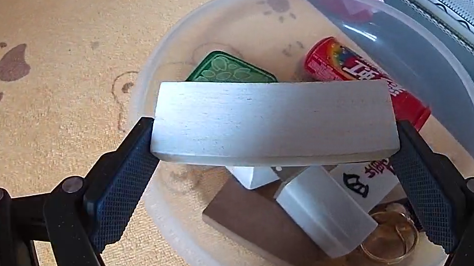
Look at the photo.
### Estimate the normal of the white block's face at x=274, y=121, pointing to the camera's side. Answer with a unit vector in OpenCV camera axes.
[-0.11, -0.34, -0.94]

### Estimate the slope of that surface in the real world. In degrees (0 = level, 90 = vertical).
10 deg

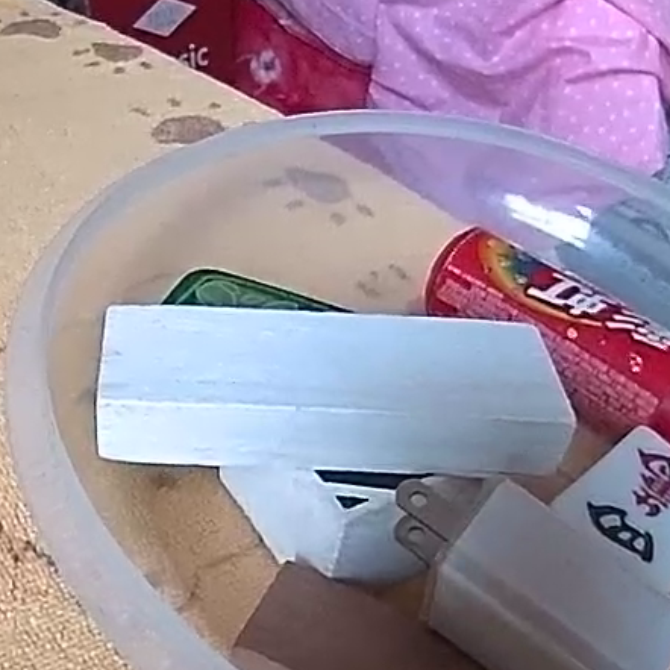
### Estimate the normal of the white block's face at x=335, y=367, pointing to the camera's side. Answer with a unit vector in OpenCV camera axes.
[0.13, -0.77, -0.62]

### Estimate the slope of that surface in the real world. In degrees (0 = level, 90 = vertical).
1 deg

